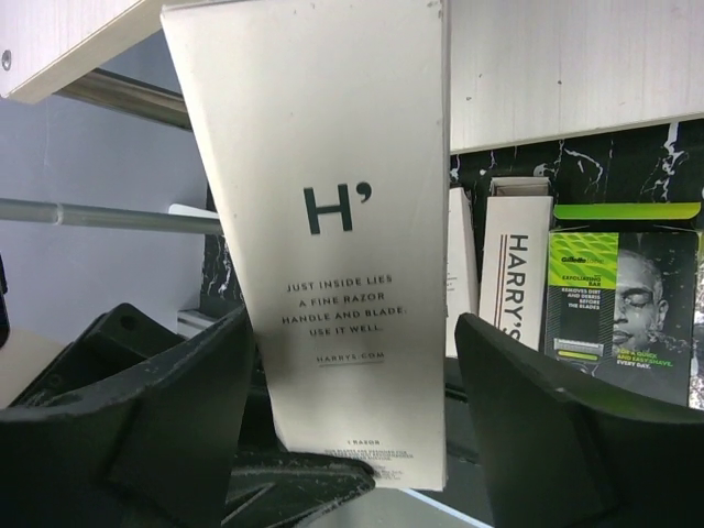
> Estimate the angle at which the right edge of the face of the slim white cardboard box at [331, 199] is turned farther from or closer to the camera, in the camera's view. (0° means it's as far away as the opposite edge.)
6° closer
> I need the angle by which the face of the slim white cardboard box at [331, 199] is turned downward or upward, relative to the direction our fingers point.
21° up
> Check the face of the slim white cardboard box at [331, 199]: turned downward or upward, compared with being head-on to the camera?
down
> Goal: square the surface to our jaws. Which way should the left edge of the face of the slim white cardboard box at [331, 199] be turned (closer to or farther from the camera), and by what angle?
turn it 3° closer to the camera
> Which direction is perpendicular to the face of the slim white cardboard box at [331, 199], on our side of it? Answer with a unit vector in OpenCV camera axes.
(-0.05, 0.48, -0.88)
